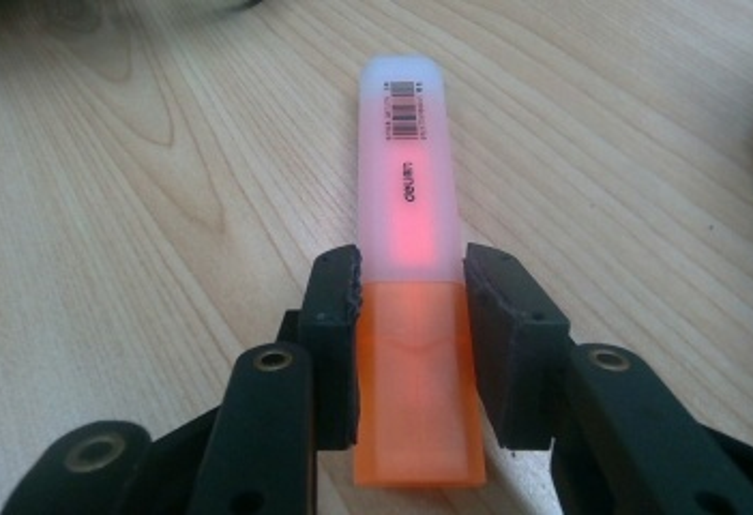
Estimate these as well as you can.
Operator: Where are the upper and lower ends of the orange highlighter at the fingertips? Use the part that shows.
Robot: column 397, row 55 and column 421, row 486
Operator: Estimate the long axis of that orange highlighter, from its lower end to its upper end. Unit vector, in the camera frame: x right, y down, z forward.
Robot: [-0.01, -0.87, 0.49]
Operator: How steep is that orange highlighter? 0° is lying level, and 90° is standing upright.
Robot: 1 deg
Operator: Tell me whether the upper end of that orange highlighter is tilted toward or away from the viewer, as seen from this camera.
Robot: away
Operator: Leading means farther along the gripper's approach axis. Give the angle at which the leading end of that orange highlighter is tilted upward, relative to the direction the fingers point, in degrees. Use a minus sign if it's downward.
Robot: 43
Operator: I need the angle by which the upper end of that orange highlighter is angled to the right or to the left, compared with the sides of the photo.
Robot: 3 deg left
